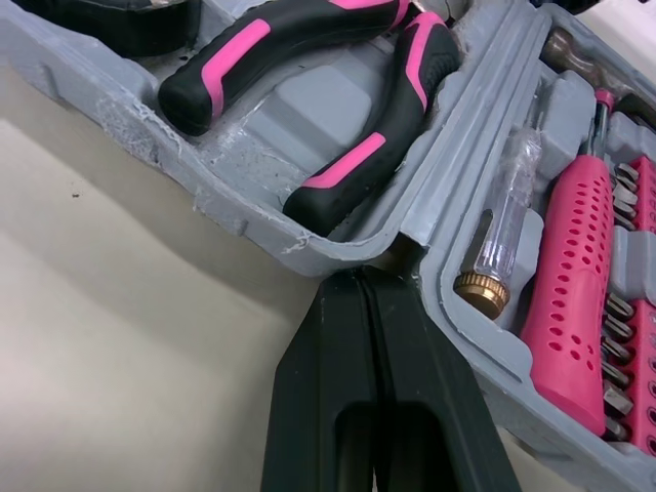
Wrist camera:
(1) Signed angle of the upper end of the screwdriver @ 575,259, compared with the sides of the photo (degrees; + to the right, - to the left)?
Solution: 8
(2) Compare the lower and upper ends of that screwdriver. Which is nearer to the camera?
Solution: The lower end
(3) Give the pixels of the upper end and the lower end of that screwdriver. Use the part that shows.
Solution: 598,90 and 552,422
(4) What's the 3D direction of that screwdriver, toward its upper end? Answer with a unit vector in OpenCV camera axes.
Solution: (0.46, -0.67, 0.58)
